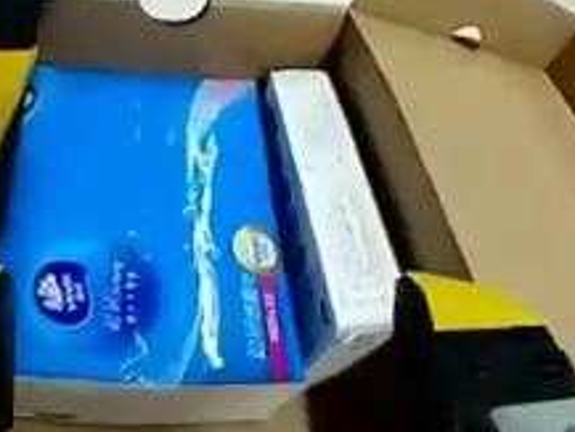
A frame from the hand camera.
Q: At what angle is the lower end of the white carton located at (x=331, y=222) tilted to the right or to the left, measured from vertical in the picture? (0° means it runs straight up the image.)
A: 10° right
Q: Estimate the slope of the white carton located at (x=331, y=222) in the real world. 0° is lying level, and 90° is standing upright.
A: 3°
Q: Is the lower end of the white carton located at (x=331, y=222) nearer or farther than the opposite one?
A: nearer
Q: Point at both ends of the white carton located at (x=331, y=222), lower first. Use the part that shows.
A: (x=354, y=376) and (x=300, y=67)
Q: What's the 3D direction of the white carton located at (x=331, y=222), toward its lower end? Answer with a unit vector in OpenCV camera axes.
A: (0.12, 0.86, -0.50)
